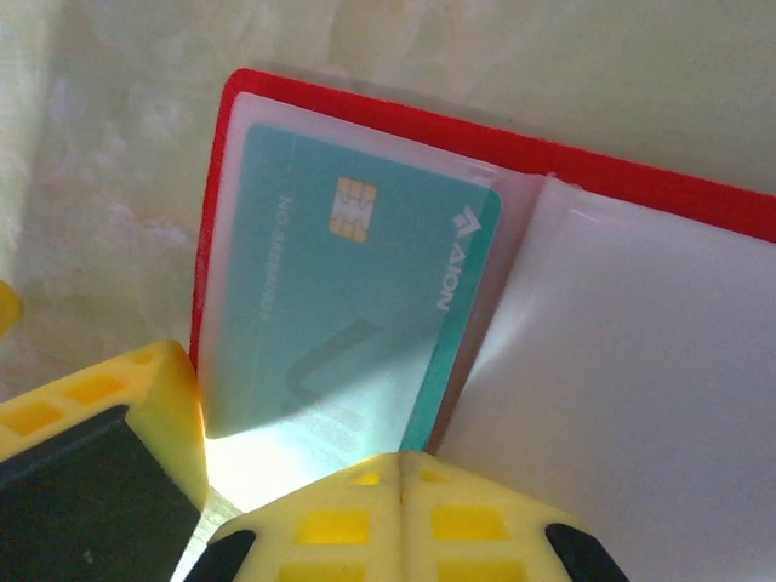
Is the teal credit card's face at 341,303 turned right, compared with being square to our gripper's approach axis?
nope

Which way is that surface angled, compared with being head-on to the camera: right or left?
left

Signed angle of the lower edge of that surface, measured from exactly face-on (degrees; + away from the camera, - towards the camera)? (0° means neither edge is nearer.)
11

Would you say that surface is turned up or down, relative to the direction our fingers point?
up

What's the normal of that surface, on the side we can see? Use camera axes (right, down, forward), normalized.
(-0.45, 0.14, -0.88)

